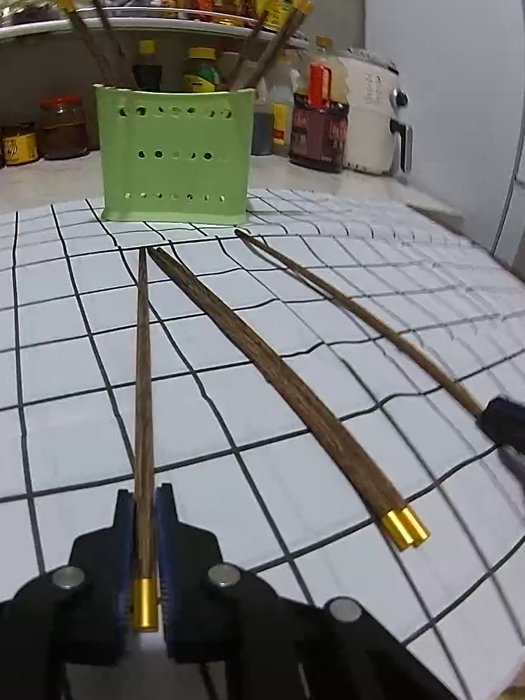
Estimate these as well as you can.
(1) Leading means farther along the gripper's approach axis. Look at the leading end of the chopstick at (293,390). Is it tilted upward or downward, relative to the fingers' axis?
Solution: up
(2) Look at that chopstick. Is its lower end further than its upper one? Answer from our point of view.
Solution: no
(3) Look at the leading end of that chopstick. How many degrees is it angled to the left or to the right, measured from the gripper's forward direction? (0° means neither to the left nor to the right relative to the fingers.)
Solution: left by 22 degrees
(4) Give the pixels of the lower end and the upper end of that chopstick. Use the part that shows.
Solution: (417,547) and (150,246)
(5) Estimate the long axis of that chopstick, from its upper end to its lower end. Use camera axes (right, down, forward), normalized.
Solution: x=0.55, y=0.56, z=-0.62
